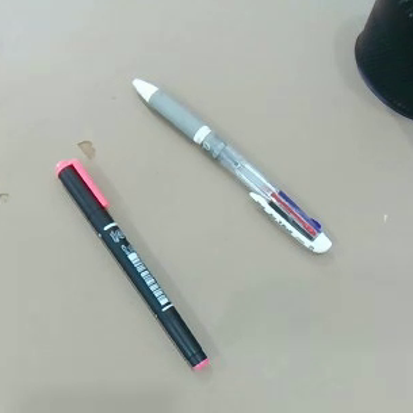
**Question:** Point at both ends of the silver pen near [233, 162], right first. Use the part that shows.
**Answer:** [326, 252] and [134, 79]

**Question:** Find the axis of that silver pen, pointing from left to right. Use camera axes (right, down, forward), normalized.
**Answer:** [0.71, 0.68, -0.19]

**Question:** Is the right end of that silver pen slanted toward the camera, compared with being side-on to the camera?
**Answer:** yes

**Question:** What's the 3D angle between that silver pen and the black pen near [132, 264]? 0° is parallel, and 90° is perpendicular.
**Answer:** 11 degrees

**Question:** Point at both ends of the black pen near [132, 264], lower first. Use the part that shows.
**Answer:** [202, 367] and [61, 161]

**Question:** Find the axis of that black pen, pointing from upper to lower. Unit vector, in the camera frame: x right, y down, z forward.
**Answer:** [0.58, 0.77, -0.27]

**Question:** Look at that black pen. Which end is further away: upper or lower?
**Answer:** the upper end

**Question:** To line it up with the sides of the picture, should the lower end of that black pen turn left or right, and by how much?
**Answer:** turn it left by 34 degrees

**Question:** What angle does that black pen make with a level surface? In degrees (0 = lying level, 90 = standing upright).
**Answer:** 1 degree

